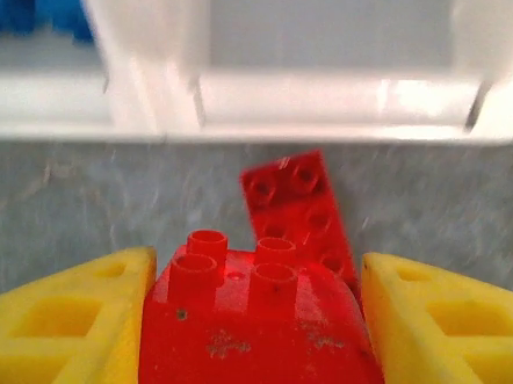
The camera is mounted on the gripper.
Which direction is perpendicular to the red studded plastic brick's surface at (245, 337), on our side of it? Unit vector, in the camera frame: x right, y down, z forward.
[0.07, -0.77, -0.64]

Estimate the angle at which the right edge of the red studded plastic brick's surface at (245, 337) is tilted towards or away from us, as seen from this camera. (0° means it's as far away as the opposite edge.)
4 degrees away.

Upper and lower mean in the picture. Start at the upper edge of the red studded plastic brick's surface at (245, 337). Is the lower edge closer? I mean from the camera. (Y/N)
Y

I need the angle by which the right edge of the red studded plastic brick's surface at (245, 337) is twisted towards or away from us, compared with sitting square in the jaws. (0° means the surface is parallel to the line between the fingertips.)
5 degrees away.

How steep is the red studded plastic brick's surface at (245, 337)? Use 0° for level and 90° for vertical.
56 degrees.

